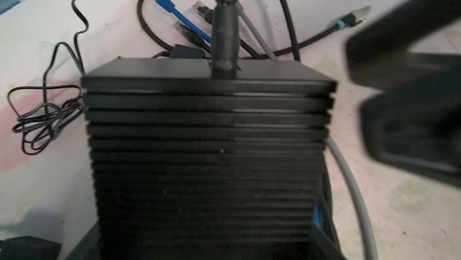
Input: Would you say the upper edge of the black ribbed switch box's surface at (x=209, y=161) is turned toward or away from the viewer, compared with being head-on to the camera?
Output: toward the viewer
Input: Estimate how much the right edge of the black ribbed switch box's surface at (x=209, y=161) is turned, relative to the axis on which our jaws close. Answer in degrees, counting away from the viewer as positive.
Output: -1
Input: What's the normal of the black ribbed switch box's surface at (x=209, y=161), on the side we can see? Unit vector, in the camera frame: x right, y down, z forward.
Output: x=0.12, y=0.44, z=-0.89
